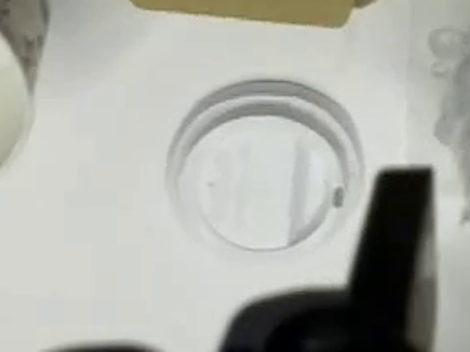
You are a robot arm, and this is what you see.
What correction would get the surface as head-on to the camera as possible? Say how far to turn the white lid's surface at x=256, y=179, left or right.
turn it right by 5 degrees

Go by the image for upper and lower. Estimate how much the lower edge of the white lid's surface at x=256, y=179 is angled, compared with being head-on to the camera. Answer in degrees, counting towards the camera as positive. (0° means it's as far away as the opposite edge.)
-24

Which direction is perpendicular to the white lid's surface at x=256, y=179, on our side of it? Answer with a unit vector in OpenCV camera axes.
x=-0.09, y=0.41, z=-0.91

